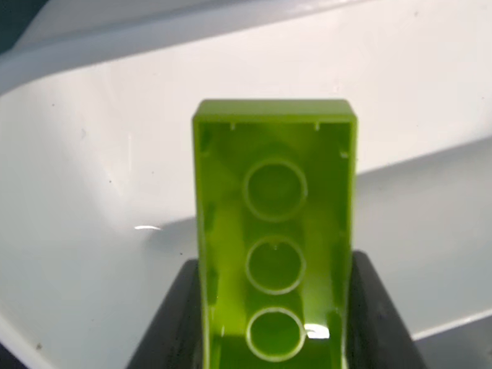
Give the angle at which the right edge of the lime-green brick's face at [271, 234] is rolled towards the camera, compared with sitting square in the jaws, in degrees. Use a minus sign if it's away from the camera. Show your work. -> Normal (right, down, forward): [-0.07, 0.41, -0.91]
Line between the fingertips: [1.00, 0.00, -0.05]
Result: 2
